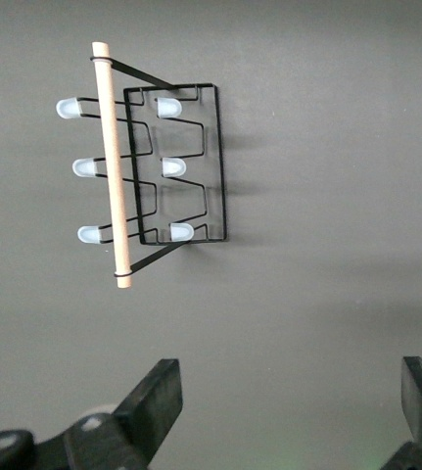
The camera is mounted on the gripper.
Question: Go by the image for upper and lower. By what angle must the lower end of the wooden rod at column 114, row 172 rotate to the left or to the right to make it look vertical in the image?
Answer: Turn it to the left by 5 degrees.

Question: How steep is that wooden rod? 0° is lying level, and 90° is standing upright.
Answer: 2 degrees.

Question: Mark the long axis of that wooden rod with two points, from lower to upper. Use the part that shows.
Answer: column 125, row 288 and column 102, row 42

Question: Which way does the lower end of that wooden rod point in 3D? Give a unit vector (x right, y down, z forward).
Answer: x=0.06, y=0.99, z=0.14

